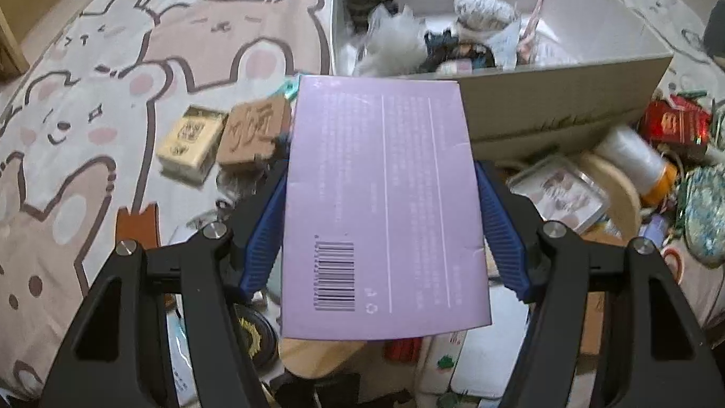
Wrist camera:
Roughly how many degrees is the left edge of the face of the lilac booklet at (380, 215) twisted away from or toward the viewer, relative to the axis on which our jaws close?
Toward the viewer by 5°.

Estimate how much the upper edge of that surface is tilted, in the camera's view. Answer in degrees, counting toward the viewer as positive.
-16

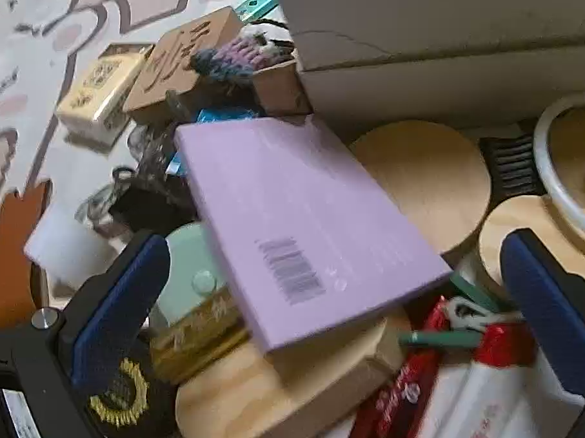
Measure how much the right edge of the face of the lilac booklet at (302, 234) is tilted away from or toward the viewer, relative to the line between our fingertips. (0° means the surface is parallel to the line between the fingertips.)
Away from the viewer by 10°.

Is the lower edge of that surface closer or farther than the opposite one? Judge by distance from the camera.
Closer.

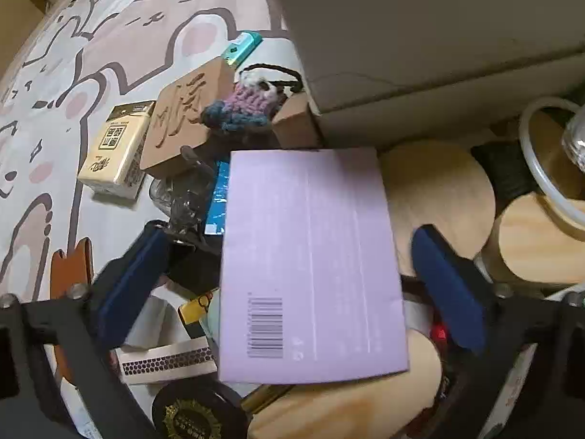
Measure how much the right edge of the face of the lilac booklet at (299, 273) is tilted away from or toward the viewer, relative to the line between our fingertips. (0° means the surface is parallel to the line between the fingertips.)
Toward the viewer by 3°.

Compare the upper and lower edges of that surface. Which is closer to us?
The lower edge.

